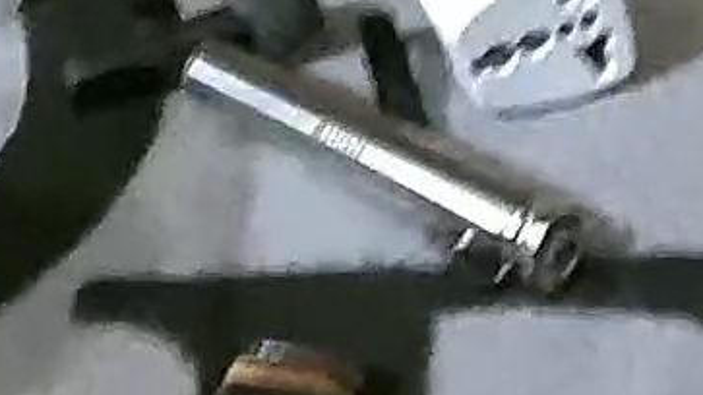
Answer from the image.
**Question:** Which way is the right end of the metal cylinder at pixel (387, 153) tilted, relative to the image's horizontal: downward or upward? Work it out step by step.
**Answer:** Ends: right (581, 260); left (192, 50)
Result: down

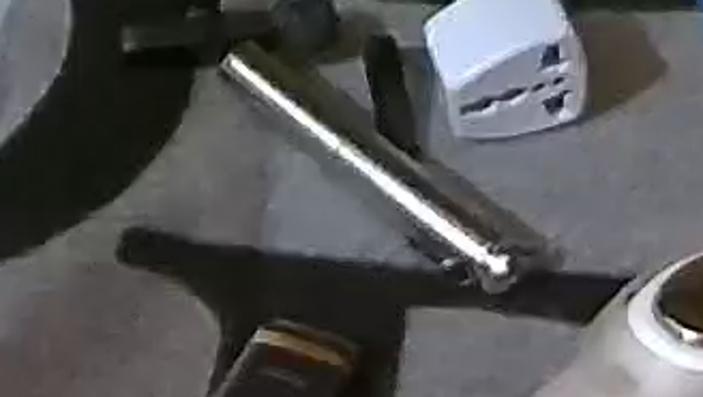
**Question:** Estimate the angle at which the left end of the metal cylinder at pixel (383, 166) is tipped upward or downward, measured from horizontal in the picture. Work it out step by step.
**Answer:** Ends: left (235, 45); right (535, 281)
Result: 38° up

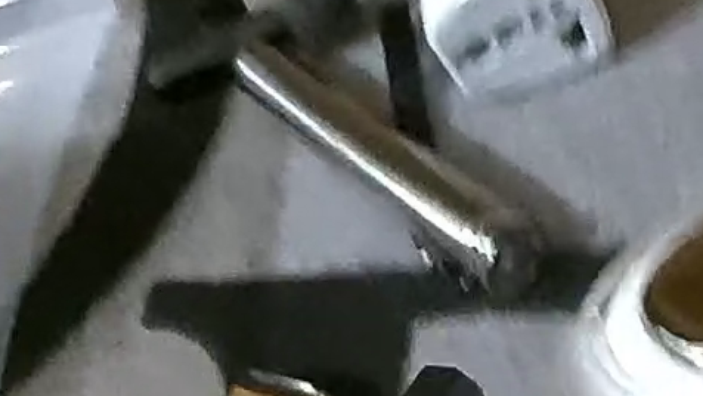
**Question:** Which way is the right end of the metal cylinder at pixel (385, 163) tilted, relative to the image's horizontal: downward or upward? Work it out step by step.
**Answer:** Ends: right (534, 272); left (241, 49)
Result: down

